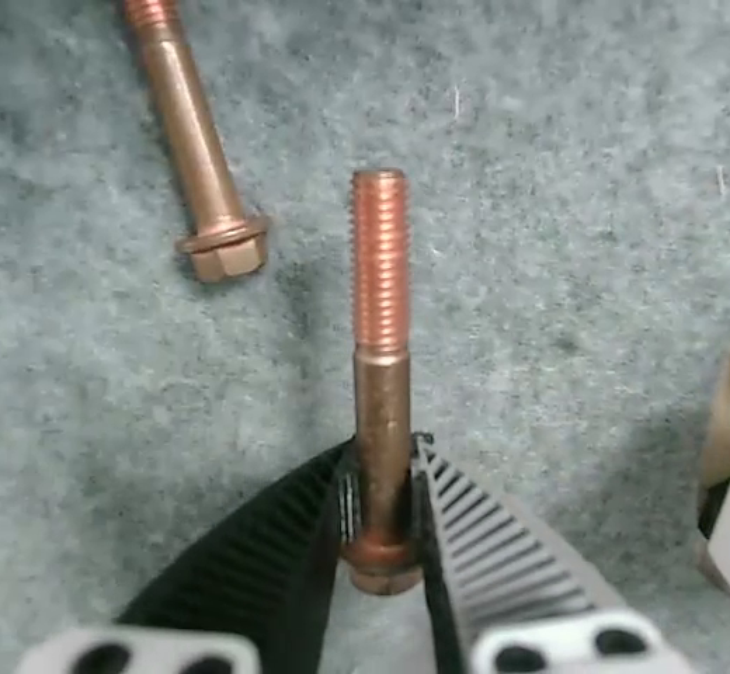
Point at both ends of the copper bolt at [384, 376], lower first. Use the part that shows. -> [387, 593] and [380, 169]
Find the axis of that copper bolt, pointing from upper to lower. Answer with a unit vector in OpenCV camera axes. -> (0.02, 0.96, 0.29)
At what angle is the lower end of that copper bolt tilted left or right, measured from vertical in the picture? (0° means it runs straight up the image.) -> Right by 1 degree.
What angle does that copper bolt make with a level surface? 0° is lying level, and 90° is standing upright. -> 7 degrees.
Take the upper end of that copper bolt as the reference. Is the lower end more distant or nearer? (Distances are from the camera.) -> More distant.
